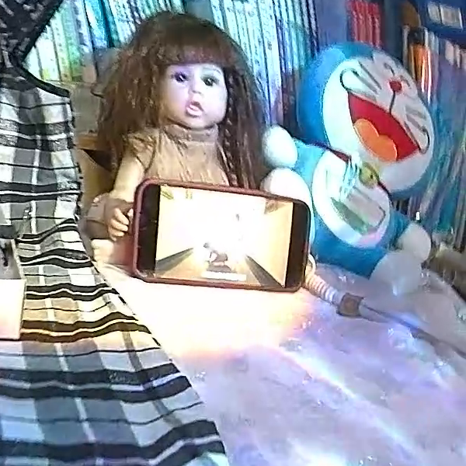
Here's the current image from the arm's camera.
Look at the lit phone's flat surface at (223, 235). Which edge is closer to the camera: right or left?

Left.

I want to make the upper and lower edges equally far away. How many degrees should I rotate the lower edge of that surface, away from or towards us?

Turn it towards us by 4 degrees.

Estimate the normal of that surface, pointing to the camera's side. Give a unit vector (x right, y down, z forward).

x=0.43, y=0.05, z=-0.90

